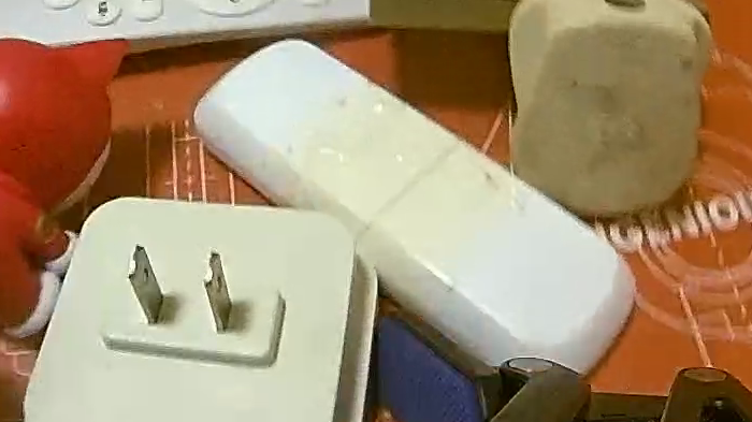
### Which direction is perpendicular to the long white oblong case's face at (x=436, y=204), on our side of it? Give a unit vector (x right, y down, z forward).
x=0.01, y=-0.55, z=-0.84

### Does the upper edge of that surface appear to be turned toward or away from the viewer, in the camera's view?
away from the viewer

